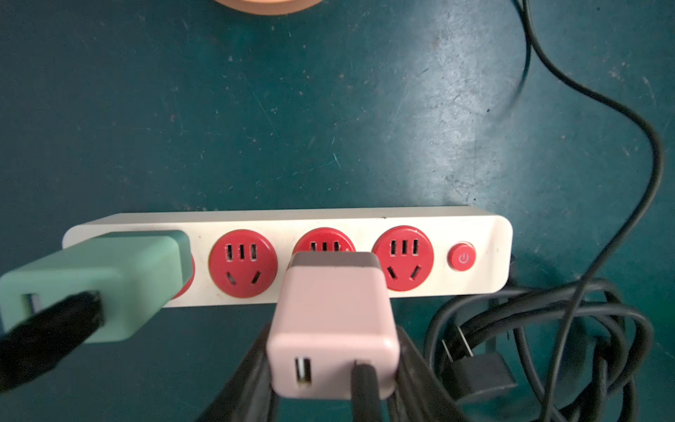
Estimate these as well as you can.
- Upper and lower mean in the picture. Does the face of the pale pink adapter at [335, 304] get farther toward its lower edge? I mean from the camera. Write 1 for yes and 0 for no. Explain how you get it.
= Normal (right, down, forward): [0.03, -0.88, -0.48]
Result: 0
